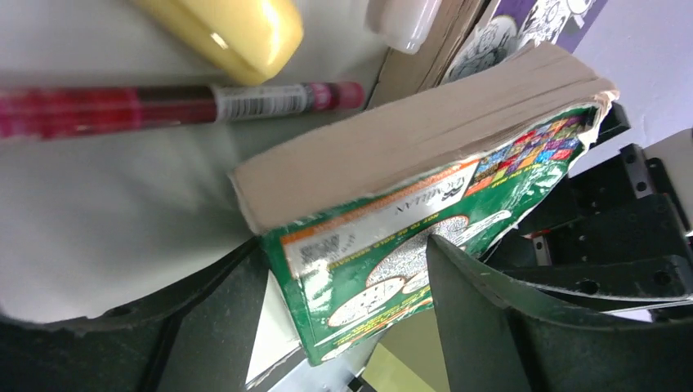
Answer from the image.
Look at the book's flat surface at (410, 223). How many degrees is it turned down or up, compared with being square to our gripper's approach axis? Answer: down by 3°
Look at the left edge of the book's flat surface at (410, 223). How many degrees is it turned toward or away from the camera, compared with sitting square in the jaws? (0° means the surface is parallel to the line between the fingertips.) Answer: toward by 24°
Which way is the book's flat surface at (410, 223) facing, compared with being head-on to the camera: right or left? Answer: right
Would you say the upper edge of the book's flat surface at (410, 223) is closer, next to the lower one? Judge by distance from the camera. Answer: yes
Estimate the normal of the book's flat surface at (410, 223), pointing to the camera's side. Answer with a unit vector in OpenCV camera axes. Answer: (0.41, 0.73, -0.55)
